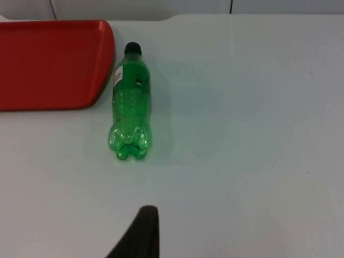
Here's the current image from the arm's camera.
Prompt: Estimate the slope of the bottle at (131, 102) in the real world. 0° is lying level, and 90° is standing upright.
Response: 7°

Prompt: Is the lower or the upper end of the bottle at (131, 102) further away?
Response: the upper end

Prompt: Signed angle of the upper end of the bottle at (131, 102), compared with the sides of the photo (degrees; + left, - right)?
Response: -2

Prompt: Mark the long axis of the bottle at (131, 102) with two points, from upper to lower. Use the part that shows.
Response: (133, 42) and (129, 160)

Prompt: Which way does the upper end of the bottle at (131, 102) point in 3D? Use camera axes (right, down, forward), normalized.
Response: x=-0.04, y=-0.83, z=0.56

